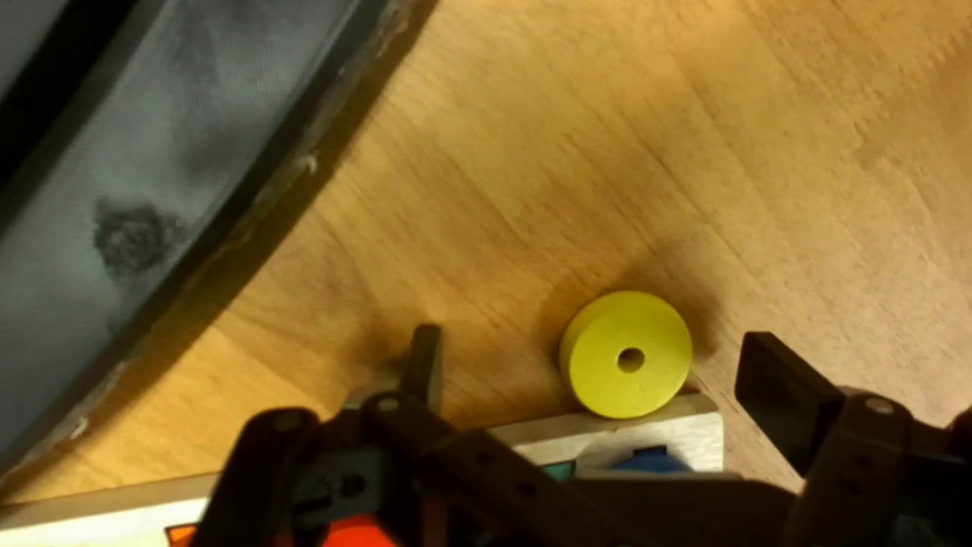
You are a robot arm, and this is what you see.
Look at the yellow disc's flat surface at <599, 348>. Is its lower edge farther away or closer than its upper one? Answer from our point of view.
Farther away
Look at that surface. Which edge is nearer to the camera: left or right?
Left
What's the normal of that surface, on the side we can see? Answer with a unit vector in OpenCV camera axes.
(0.09, 0.21, -0.97)
